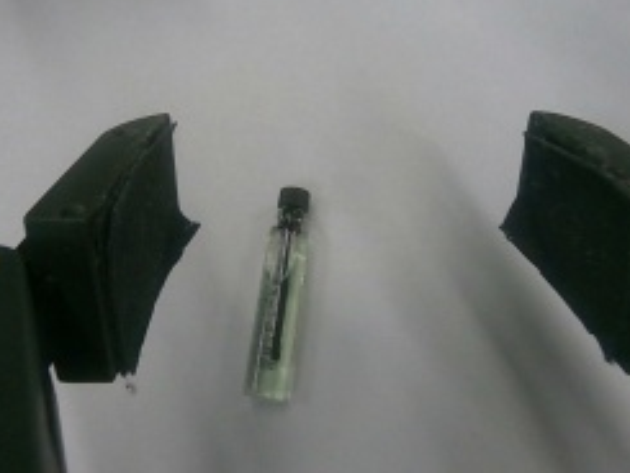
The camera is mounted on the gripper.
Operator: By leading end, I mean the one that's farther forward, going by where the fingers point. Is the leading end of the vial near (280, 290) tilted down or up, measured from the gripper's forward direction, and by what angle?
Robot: up by 54 degrees
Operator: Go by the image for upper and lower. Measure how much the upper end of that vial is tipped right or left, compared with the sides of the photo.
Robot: right by 8 degrees
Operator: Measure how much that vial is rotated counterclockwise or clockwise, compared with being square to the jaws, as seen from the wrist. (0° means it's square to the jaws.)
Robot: clockwise by 8 degrees
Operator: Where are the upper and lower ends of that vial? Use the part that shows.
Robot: (294, 187) and (265, 401)
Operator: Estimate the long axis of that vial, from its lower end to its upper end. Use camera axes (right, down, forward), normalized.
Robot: (0.12, -0.97, 0.19)
